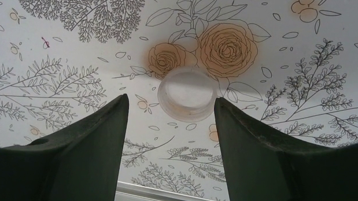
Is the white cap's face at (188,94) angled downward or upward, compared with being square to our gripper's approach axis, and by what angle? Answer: 24° up
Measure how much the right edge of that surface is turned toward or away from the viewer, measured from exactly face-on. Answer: 8° toward
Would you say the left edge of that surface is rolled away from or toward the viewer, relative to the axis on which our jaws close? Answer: away
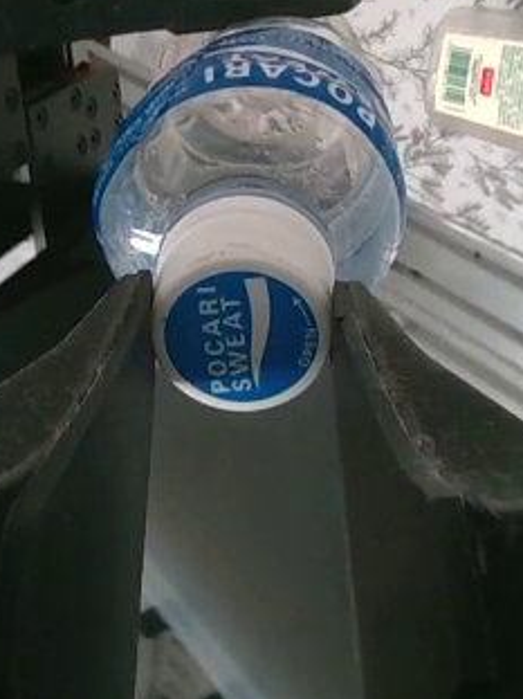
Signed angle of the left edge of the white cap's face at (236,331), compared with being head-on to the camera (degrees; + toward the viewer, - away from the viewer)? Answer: -3
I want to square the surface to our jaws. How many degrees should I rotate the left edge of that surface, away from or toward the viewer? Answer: turn it 1° toward the viewer
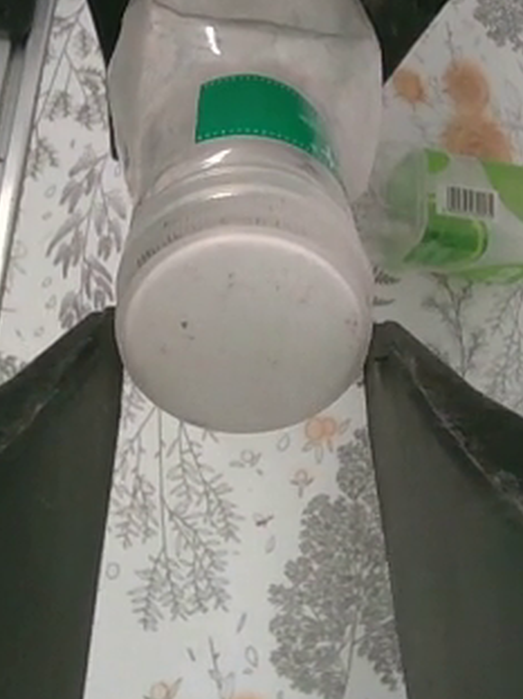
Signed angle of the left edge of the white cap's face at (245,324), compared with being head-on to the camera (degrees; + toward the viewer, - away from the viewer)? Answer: 2
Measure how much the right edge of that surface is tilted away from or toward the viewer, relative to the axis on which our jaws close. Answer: 2° away
